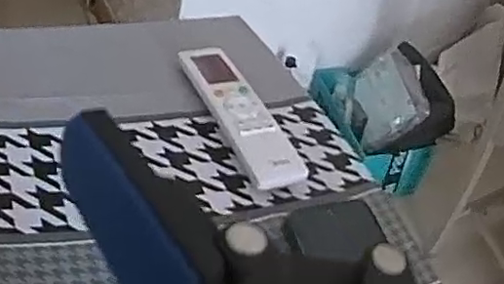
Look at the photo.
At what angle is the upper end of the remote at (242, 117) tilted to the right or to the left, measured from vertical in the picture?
Left by 33 degrees.
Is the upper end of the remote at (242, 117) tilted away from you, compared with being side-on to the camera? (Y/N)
Y
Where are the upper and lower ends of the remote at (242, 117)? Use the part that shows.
(190, 42) and (290, 194)
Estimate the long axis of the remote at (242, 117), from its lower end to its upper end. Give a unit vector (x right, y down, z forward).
x=-0.44, y=-0.62, z=0.65
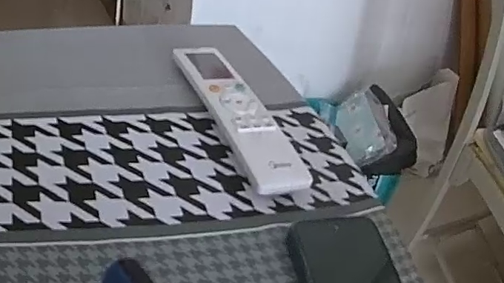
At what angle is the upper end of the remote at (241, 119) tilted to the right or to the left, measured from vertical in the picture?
Left by 34 degrees.
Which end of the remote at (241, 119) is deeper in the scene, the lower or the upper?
Upper.
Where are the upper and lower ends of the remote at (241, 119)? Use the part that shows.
(183, 40) and (291, 202)
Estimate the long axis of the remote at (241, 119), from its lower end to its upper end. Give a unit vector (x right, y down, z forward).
x=-0.43, y=-0.61, z=0.67
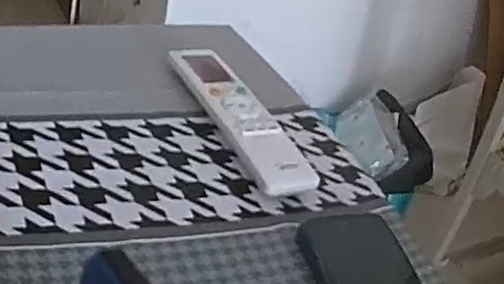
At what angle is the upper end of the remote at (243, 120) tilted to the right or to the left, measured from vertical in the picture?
Left by 38 degrees.
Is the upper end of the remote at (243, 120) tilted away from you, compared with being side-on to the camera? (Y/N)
Y
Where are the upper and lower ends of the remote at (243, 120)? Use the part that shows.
(177, 41) and (303, 203)
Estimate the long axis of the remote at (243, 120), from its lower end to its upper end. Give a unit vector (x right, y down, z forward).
x=-0.48, y=-0.57, z=0.66
